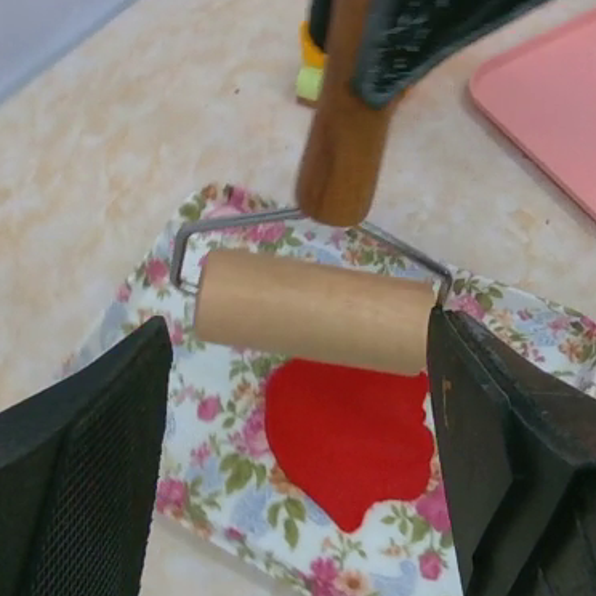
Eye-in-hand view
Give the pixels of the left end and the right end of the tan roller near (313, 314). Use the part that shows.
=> (197, 293) and (430, 336)
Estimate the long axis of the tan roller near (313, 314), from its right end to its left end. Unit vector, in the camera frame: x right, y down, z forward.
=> [-0.98, -0.18, -0.06]
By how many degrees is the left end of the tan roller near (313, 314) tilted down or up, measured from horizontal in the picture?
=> 10 degrees up.
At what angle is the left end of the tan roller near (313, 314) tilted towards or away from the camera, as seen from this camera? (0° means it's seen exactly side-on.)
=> 5 degrees towards.
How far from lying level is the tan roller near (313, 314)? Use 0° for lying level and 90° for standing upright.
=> 15 degrees.
